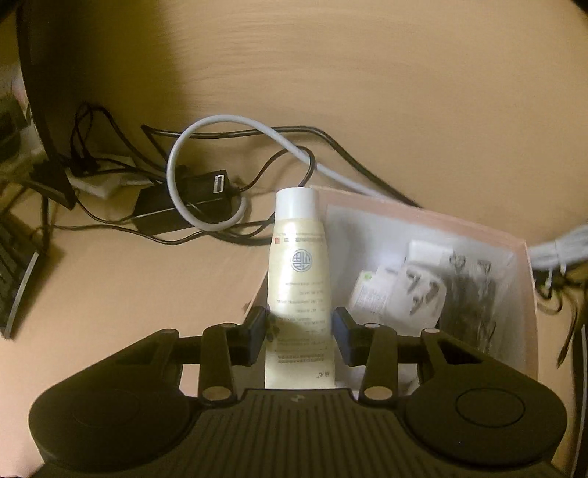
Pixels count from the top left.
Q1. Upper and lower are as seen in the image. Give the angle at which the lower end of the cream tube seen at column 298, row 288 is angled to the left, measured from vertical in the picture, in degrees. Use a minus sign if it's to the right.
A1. -1

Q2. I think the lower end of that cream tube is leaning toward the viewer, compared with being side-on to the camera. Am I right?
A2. yes

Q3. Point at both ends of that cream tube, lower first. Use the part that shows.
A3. column 301, row 389 and column 296, row 186

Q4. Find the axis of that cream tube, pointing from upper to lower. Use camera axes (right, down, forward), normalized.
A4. [0.01, 0.95, -0.32]

